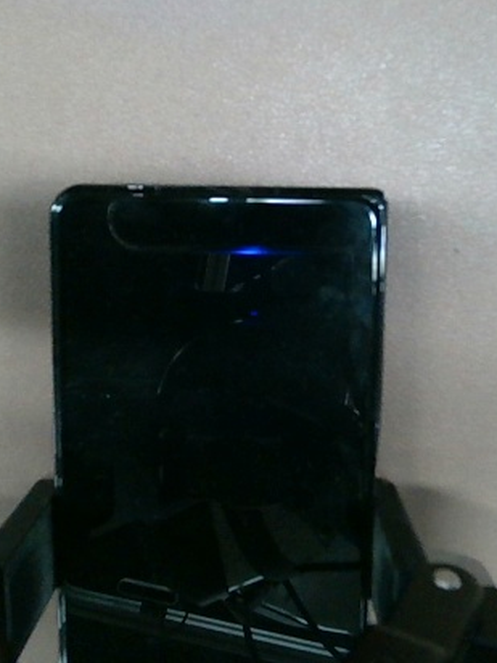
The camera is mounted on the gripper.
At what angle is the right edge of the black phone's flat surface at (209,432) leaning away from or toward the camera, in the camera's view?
toward by 8 degrees
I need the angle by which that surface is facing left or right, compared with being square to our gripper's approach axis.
left by 4 degrees
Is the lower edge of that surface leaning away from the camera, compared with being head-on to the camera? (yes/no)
yes
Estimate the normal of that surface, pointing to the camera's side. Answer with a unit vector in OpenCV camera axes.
(-0.07, 0.19, -0.98)
